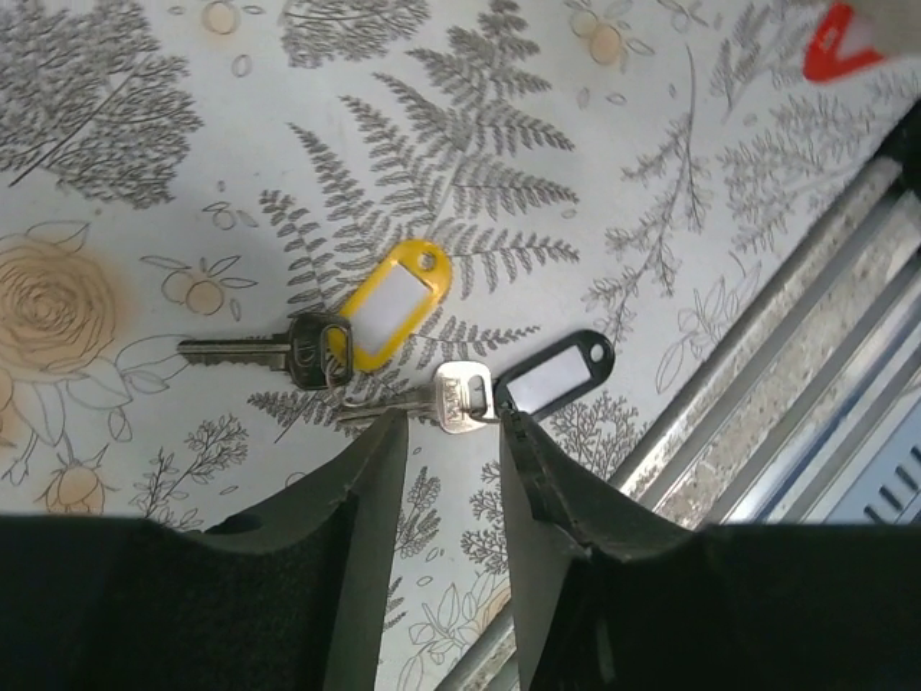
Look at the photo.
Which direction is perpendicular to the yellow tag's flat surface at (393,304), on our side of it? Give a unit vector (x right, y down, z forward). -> (0.21, 0.11, -0.97)
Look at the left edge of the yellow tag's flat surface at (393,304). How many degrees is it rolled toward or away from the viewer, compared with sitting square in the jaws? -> 12° toward
